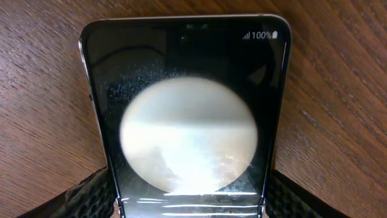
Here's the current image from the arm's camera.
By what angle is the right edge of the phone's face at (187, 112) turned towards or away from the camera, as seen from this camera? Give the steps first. Normal (right, down, forward): (-0.02, 0.36, -0.93)
Result: 3° towards.
